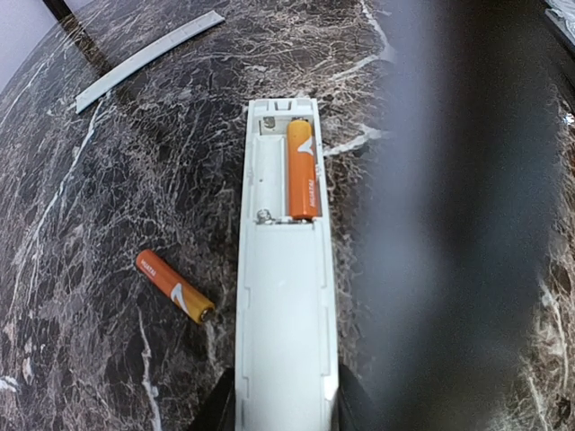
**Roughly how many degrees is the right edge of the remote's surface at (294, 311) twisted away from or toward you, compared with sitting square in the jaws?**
Toward me by 2 deg.

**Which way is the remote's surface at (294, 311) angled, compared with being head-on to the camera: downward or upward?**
Upward.

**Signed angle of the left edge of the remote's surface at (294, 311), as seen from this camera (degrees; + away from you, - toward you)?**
0

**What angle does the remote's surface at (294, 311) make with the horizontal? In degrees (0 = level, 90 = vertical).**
10 deg.

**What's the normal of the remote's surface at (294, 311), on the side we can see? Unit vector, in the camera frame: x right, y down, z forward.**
(-0.03, -0.45, -0.89)

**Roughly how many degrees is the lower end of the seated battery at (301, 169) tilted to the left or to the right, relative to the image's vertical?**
To the right by 3 deg.

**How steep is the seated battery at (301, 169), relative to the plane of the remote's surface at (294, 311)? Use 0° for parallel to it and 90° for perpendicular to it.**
1 deg.

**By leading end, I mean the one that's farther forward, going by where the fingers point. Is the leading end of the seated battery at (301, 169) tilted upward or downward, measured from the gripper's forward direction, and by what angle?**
Upward by 38 deg.

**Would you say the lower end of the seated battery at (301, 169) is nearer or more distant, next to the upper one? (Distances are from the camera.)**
Nearer.

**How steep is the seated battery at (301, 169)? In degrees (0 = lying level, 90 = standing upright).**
2 deg.

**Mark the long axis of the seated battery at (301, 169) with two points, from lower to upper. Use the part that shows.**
(304, 219) and (298, 119)

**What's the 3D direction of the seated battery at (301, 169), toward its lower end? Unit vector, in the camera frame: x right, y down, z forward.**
(0.02, 0.88, -0.47)

